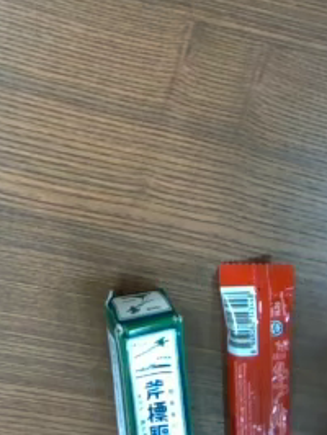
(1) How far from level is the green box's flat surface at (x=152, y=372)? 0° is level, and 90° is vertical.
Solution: 3°.
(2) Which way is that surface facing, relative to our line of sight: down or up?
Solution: Down.
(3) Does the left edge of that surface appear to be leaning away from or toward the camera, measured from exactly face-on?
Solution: Toward.
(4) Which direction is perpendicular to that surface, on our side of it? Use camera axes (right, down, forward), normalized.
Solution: (0.25, 0.30, -0.92)
